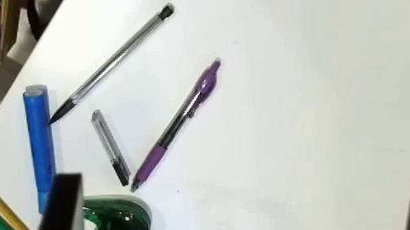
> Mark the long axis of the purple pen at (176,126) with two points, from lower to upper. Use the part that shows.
(130,190) and (222,61)
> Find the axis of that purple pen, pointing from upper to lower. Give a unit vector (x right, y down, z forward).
x=-0.56, y=0.79, z=0.24
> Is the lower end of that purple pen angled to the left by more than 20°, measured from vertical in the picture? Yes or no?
Yes.
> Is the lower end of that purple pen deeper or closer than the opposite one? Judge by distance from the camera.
Deeper.
